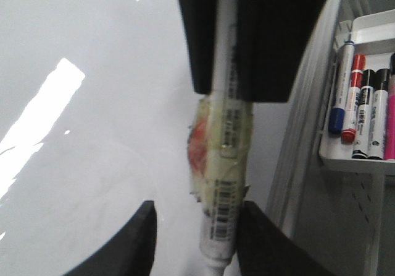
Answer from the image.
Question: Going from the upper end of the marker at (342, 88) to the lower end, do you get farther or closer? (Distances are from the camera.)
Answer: Closer.

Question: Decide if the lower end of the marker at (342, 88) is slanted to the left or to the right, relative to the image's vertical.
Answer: Left.

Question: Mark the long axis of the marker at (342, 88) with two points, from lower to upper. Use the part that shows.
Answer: (334, 133) and (350, 41)

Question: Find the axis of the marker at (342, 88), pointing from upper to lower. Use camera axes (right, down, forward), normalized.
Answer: x=-0.33, y=0.86, z=-0.40

